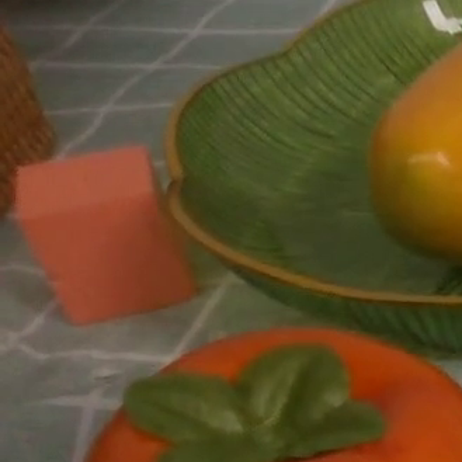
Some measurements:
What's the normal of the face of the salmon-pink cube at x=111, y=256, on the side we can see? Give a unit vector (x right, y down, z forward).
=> [0.02, 0.43, -0.90]
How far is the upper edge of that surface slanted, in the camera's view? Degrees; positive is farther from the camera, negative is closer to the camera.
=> -27
